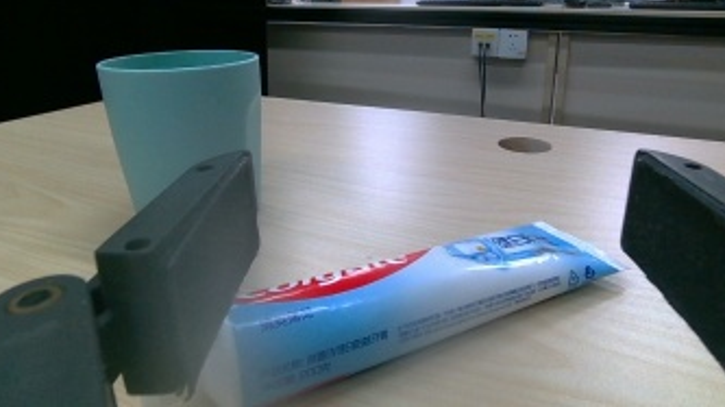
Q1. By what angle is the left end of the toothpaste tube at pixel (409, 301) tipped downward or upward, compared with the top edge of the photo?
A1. 18 deg down.

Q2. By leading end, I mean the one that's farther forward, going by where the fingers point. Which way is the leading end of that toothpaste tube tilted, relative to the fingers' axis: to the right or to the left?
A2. Right.

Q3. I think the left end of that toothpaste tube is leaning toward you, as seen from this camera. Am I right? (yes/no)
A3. Yes.

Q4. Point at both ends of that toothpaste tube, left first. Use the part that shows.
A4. (200, 367) and (606, 238)

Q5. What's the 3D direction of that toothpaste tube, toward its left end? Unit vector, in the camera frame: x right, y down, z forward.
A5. [-0.88, 0.15, -0.46]

